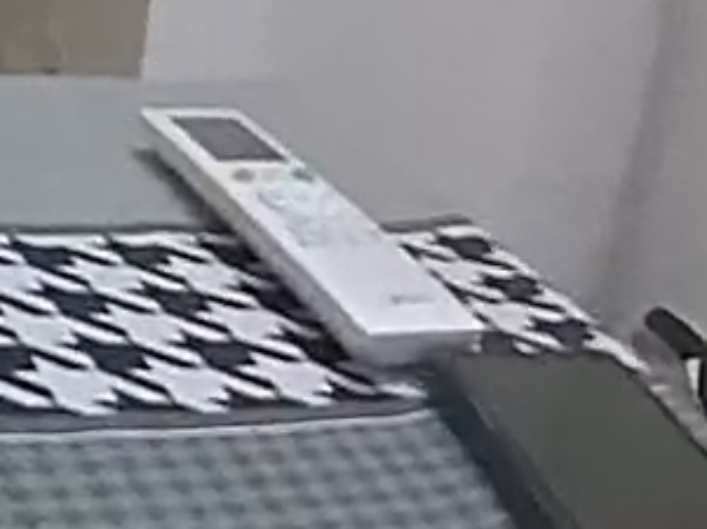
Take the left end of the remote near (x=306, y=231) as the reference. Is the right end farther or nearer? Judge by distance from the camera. Nearer.
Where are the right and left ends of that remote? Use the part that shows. (x=453, y=370) and (x=152, y=98)
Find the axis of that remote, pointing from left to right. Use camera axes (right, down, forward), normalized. x=0.52, y=0.43, z=-0.74
